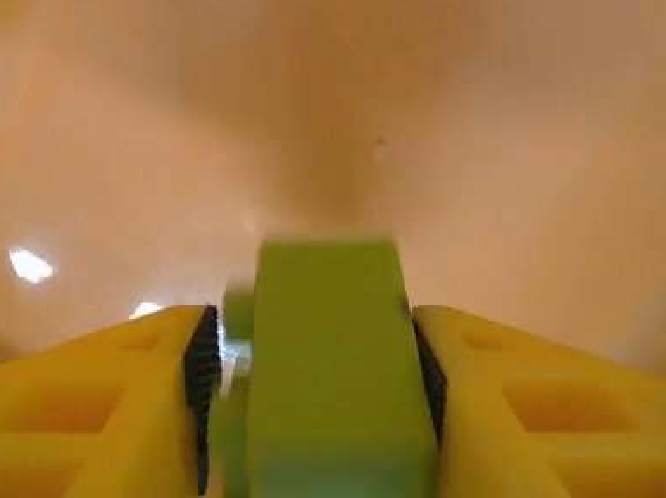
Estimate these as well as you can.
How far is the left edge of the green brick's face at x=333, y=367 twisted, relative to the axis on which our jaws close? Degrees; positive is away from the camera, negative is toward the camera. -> 2
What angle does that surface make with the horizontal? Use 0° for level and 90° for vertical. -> 73°.
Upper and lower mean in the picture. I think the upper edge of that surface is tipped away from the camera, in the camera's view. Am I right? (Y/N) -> Y
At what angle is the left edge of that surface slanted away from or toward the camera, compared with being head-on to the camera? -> Away from the camera by 2°.
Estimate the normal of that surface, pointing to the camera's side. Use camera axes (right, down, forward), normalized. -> x=-0.03, y=-0.70, z=-0.71
